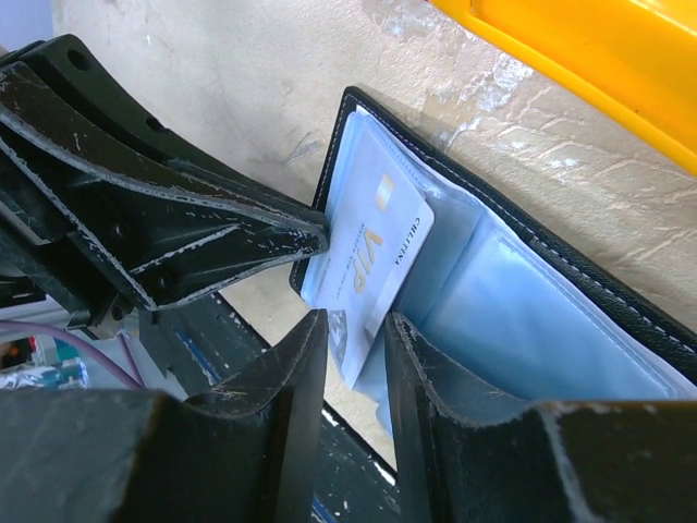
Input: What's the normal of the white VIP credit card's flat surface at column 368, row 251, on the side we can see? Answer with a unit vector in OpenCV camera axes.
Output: x=-0.91, y=-0.01, z=-0.41
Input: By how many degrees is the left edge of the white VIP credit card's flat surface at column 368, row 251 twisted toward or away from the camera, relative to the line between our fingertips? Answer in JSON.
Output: {"direction": "away", "degrees": 64}
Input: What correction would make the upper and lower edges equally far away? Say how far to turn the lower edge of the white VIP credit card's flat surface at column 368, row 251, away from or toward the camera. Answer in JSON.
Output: {"turn": "away", "degrees": 3}
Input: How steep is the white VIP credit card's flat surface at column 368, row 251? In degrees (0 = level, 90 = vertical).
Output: 21 deg
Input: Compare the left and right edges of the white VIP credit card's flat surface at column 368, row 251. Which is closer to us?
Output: right
